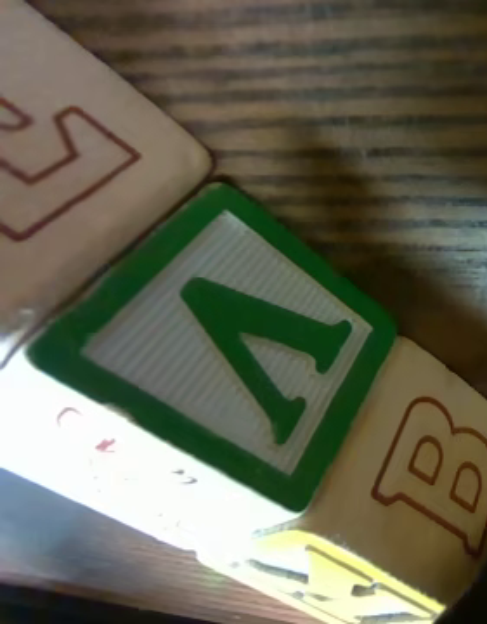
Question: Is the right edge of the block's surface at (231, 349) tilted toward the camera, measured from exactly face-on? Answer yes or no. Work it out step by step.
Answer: Normal (right, down, forward): x=0.35, y=-0.27, z=-0.90
Result: No.

